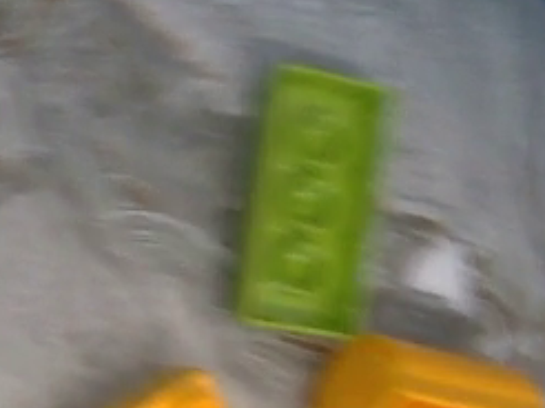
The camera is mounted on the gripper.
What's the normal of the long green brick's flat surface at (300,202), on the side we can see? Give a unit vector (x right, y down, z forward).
(0.48, -0.11, -0.87)
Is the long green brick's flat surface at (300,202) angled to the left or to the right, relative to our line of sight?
To the right.
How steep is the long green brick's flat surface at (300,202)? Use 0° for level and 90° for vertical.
4°.
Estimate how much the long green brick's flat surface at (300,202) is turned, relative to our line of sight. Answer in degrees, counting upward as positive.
7
